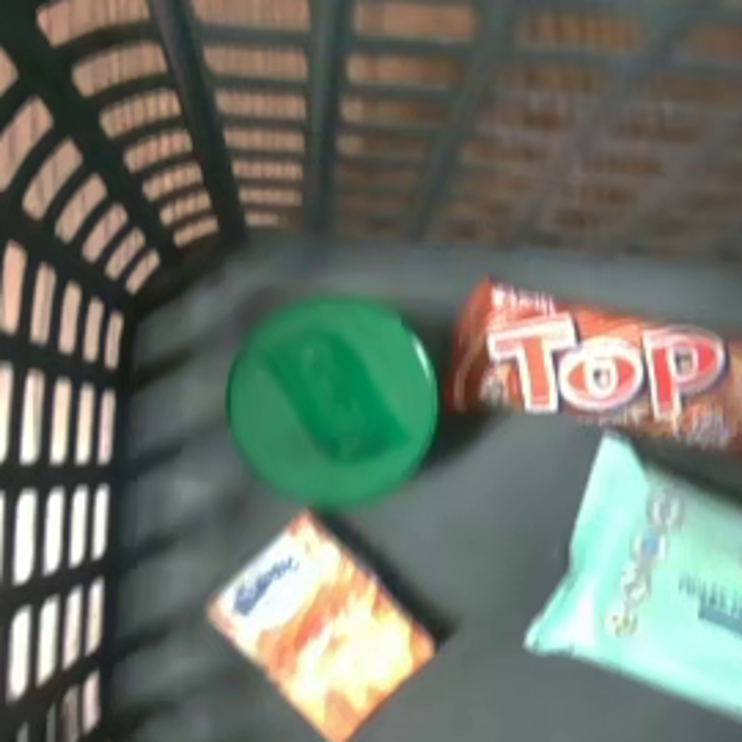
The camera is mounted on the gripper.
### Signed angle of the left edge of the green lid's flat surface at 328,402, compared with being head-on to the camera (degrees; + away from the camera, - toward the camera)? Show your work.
Normal (right, down, forward): (0.06, -0.03, -1.00)
Result: -1

